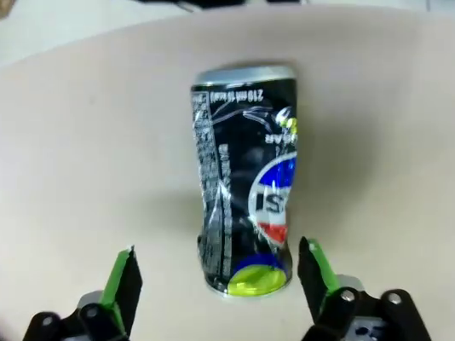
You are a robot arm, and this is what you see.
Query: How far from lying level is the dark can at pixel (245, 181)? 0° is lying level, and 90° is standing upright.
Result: 1°.
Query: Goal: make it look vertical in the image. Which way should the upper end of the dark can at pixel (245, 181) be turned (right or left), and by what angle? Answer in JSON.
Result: {"turn": "right", "degrees": 1}
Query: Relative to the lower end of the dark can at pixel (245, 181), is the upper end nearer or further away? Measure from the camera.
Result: Nearer.
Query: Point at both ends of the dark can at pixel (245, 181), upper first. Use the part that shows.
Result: (242, 66) and (245, 296)
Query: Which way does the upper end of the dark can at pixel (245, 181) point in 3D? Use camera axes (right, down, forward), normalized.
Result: [-0.03, -0.97, -0.23]
